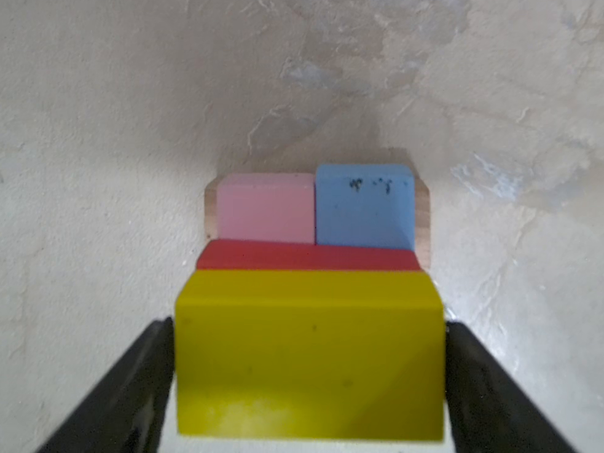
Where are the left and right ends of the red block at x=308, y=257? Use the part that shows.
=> x=197, y=254 and x=420, y=261
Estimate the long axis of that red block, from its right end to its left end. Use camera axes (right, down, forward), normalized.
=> [-1.00, -0.03, 0.03]
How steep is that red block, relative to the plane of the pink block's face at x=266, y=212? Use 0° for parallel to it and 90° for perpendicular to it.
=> 2 degrees
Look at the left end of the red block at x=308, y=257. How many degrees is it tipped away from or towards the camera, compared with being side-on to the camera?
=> 1 degree away from the camera
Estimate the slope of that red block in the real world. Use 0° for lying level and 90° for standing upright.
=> 2 degrees
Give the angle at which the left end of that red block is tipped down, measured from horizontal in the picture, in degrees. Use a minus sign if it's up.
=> -2
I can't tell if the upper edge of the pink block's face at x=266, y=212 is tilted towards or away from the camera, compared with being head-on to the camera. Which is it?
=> Towards the camera
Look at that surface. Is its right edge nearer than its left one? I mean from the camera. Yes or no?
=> Yes
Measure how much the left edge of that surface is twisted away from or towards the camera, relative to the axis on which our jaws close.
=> 4 degrees away from the camera
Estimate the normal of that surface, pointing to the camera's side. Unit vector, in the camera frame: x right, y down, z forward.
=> [-0.07, 0.27, -0.96]
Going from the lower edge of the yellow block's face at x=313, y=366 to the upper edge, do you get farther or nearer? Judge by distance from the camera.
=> Nearer
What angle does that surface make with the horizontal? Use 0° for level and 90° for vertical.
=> 2 degrees
